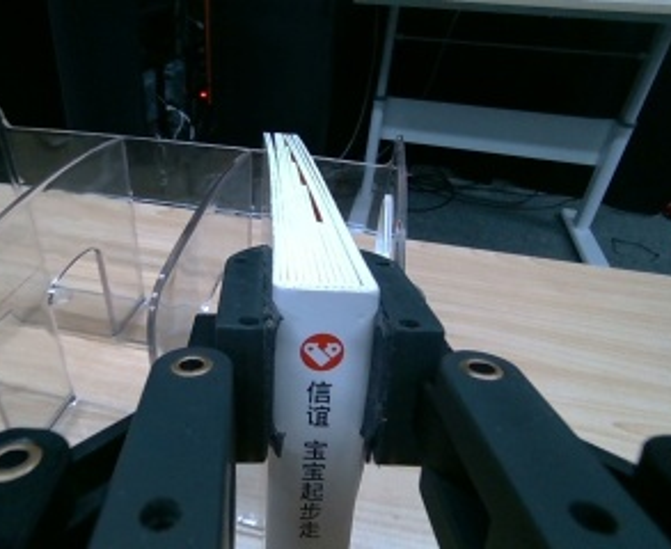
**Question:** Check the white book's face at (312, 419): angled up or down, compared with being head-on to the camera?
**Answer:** down

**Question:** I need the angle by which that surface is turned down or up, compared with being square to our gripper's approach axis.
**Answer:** 2° down

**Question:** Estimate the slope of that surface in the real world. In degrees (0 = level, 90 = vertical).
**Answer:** 75°

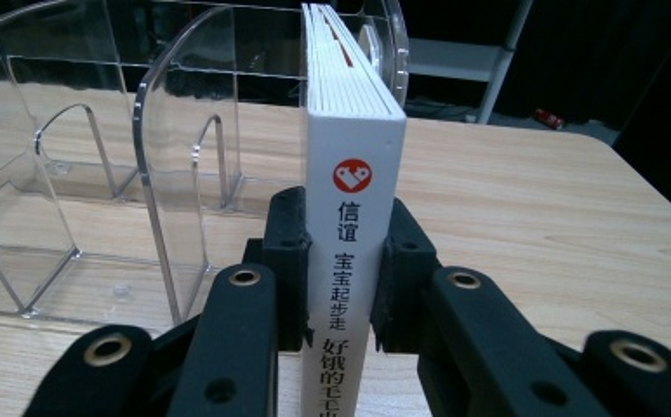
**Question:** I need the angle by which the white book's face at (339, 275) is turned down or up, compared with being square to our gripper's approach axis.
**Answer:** 10° down

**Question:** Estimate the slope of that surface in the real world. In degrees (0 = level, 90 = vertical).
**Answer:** 79°

